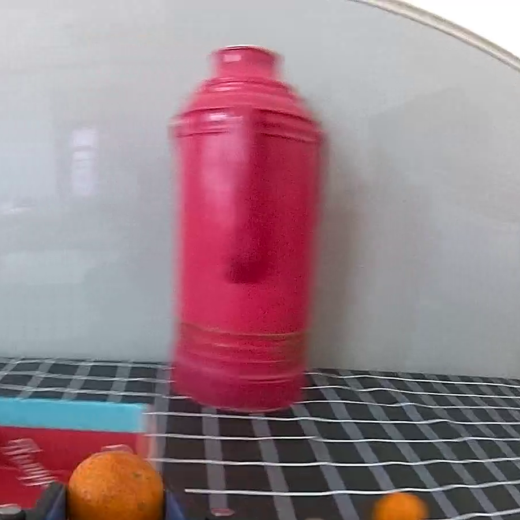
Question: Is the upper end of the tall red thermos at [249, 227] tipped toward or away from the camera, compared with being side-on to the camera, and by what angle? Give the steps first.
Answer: Ends: upper [246, 46]; lower [235, 410]
Axis, lower to upper (right, down, forward): x=0.07, y=-0.99, z=-0.13
Result: Toward by 4°

